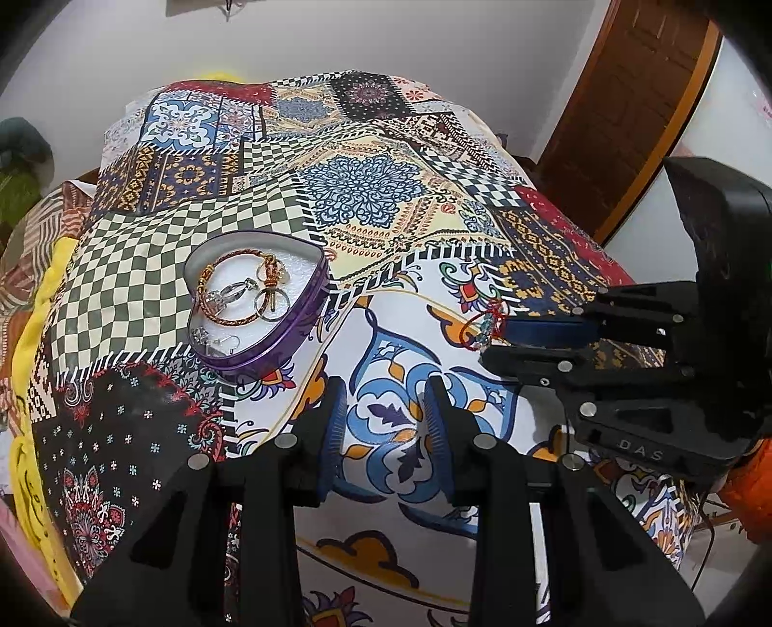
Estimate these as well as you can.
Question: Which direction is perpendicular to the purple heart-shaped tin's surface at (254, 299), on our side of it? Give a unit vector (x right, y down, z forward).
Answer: (0.09, -0.50, -0.86)

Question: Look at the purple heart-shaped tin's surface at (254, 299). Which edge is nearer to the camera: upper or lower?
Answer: the lower edge

